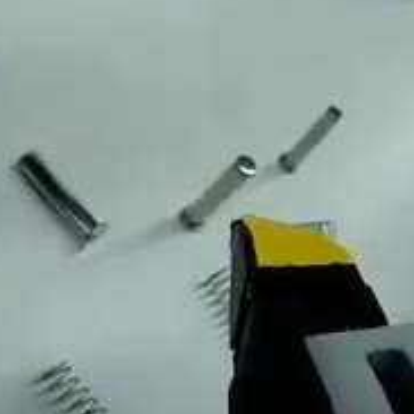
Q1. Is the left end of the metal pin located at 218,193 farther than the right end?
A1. yes

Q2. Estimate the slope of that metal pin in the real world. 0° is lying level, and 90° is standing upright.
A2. 88 degrees

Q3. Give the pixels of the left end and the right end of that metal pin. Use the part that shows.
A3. 184,225 and 250,160

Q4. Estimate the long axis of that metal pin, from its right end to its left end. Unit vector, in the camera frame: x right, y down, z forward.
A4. x=-0.50, y=0.48, z=0.72

